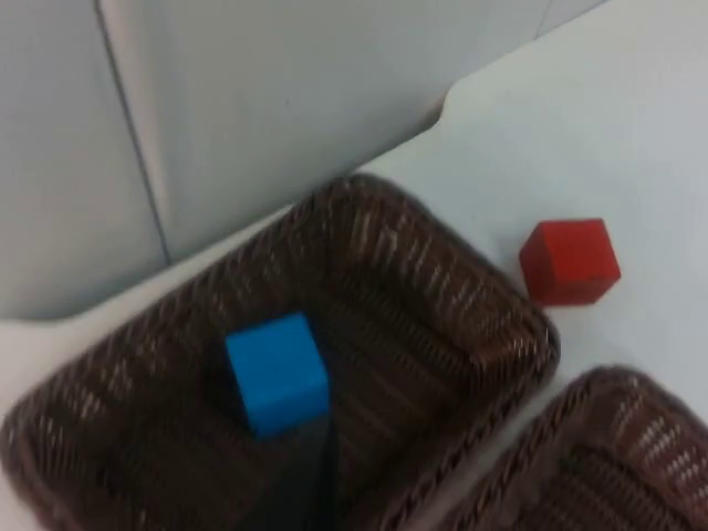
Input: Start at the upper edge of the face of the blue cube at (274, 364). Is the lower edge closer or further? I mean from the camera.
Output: Closer
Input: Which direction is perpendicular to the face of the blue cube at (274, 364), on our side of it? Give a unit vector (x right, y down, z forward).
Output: (0.06, -0.51, -0.86)
